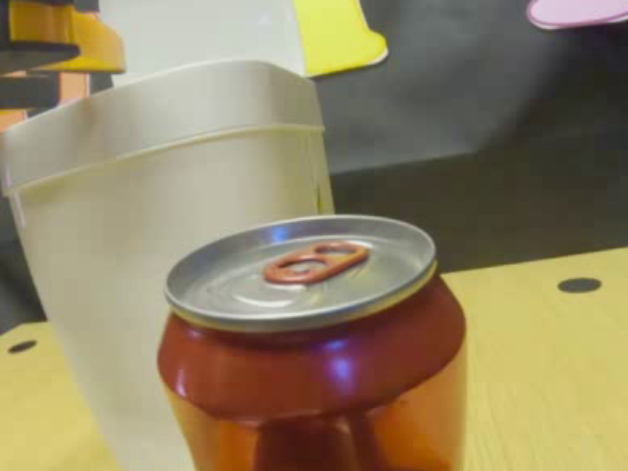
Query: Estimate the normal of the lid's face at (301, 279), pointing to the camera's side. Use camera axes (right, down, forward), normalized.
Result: (-0.14, -0.93, -0.34)
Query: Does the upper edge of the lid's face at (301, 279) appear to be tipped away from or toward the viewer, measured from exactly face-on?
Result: Away from the viewer.
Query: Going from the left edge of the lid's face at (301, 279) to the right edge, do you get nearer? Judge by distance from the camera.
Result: Yes.
